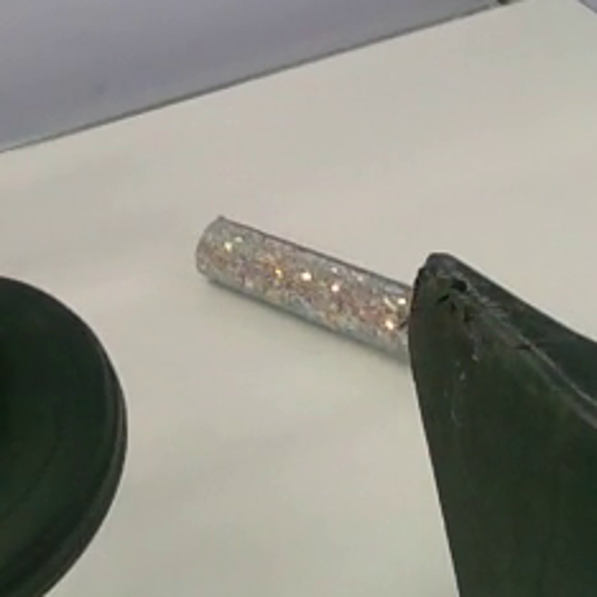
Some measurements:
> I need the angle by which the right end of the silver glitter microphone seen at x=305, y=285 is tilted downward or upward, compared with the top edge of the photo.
22° down
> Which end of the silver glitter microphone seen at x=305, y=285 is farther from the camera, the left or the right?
Left
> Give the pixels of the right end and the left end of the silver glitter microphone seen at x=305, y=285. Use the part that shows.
x=416, y=330 and x=198, y=241
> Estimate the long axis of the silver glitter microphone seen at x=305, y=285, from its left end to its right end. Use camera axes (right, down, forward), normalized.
x=0.83, y=0.34, z=-0.44
